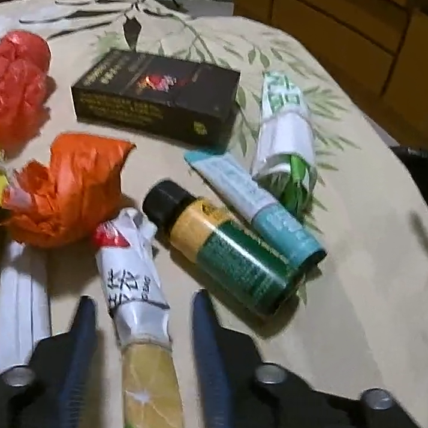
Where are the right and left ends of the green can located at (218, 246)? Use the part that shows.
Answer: (285, 303) and (150, 189)
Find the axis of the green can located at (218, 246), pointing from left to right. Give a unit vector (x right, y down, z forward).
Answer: (0.73, 0.57, -0.37)
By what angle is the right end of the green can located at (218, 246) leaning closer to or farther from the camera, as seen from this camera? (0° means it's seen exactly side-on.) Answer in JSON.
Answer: {"direction": "closer", "degrees": 19}
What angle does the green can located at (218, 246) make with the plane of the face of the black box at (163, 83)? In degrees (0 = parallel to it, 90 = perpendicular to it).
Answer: 1°
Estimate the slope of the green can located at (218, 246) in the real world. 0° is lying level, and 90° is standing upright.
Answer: 1°
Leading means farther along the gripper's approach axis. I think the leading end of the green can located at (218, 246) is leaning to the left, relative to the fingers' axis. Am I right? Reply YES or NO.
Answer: YES
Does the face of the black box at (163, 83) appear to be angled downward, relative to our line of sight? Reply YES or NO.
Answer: NO
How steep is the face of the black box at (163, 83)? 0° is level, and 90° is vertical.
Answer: 2°
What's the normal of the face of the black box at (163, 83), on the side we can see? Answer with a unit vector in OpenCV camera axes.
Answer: (0.12, -0.62, -0.77)
